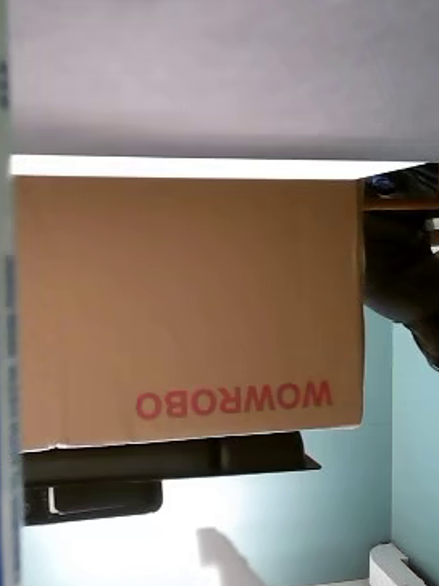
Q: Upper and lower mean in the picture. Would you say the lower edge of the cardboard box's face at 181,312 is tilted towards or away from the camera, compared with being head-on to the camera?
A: away from the camera
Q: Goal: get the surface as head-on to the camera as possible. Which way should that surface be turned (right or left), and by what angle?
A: turn it left by 12 deg
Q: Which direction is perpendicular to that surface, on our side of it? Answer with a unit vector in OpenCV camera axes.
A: (0.27, 0.13, -0.95)
